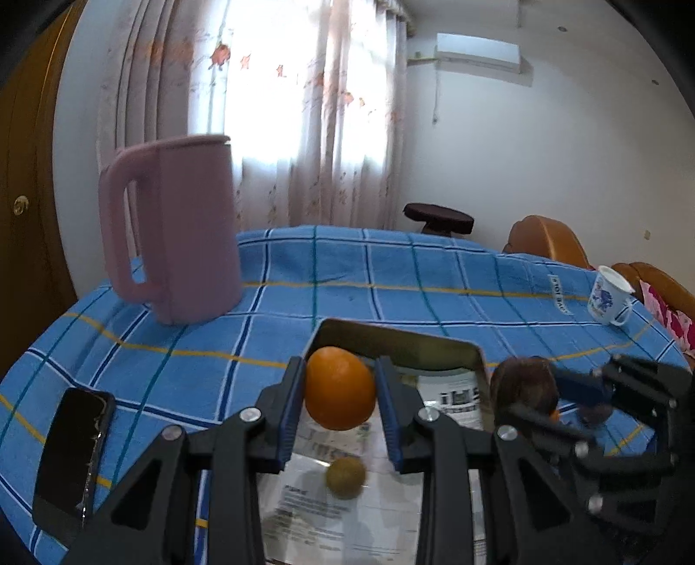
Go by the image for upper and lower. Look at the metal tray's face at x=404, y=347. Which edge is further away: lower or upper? lower
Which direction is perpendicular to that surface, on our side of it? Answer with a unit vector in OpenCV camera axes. [-0.22, 0.47, -0.86]
